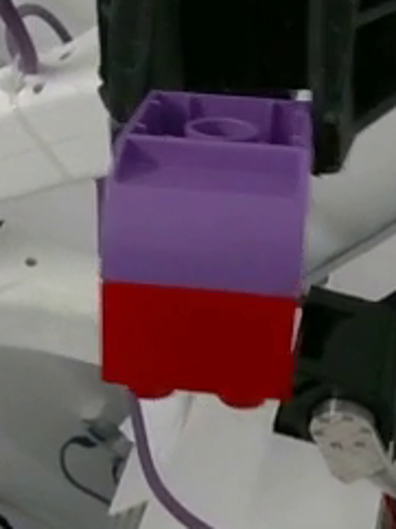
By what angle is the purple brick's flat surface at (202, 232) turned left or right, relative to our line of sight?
6 deg left.
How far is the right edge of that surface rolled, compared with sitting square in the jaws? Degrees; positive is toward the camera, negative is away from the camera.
6
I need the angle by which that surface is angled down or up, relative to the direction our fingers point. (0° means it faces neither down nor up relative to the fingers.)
38 deg up.
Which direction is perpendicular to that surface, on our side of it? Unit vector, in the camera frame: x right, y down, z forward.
(-0.11, 0.16, -0.98)
